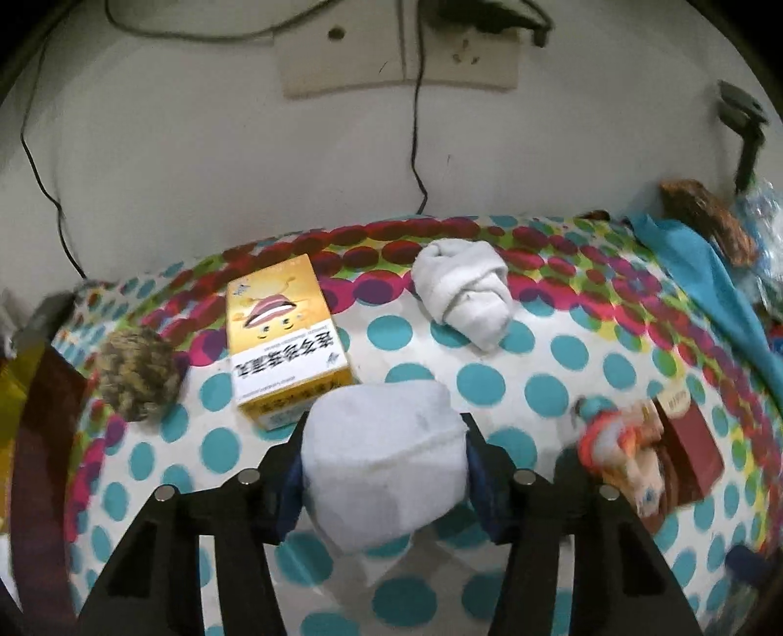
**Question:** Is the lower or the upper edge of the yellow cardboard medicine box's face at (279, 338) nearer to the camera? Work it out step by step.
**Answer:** Normal (right, down, forward): (-0.06, -0.66, -0.75)
Result: The lower edge

